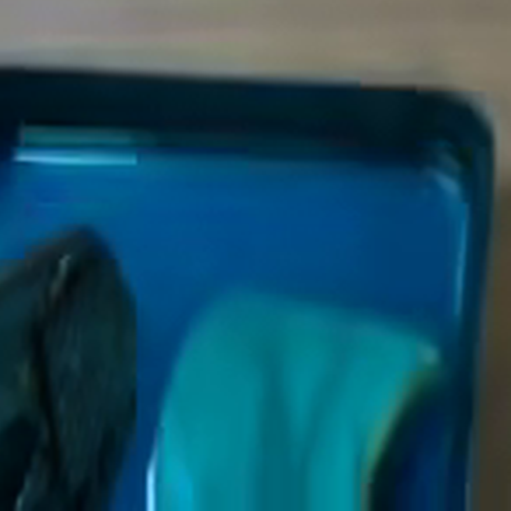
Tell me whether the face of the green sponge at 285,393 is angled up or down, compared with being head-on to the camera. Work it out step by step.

Normal (right, down, forward): x=-0.10, y=-0.44, z=-0.89
Result: up

